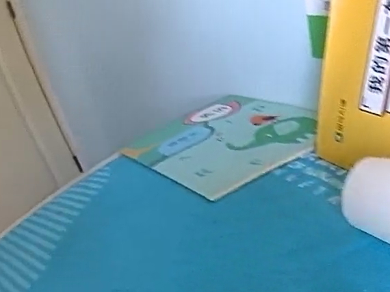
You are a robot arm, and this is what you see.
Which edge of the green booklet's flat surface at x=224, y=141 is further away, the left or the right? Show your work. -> Normal (right, down, forward): [-0.31, -0.88, -0.37]
Result: The left edge
